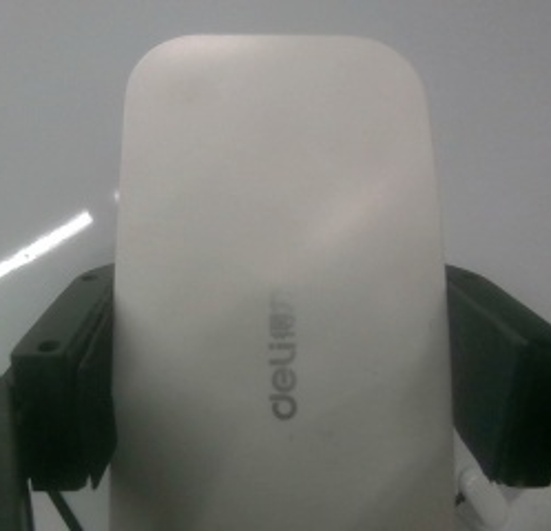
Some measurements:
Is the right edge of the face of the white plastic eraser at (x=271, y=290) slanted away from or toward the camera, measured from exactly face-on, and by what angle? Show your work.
Normal (right, down, forward): [0.11, -0.16, -0.98]
Result: Away by 6 degrees
